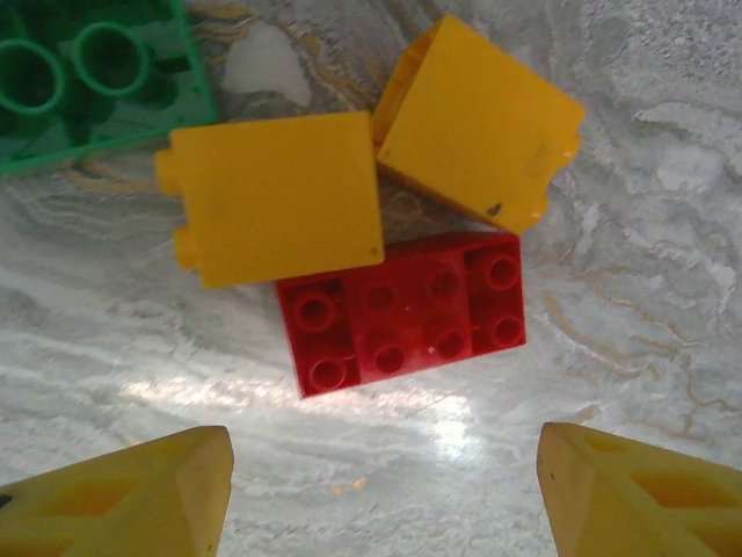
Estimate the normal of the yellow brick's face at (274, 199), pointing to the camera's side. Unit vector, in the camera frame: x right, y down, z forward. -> [0.19, 0.23, -0.96]
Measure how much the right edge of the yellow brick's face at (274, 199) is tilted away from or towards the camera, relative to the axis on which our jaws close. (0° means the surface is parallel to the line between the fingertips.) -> away by 12 degrees
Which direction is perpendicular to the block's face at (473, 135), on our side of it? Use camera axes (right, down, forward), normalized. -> [0.20, 0.25, -0.95]
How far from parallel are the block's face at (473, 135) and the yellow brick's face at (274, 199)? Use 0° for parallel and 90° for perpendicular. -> 1 degree
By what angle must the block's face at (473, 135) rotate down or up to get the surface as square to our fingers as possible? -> turn it down by 11 degrees
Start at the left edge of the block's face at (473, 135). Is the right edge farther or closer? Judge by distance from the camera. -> farther
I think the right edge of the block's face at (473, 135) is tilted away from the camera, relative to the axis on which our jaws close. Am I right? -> yes
